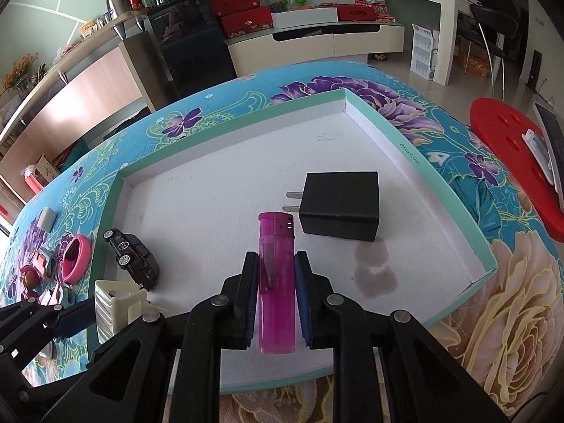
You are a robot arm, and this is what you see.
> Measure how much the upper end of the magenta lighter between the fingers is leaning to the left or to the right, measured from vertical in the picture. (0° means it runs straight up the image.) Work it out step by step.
Ends: upper (277, 212); lower (276, 354)
Result: right by 1°
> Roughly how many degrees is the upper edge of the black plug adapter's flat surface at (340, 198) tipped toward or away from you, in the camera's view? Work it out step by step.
Normal (right, down, forward): [-0.26, -0.51, -0.82]
Result: away by 34°
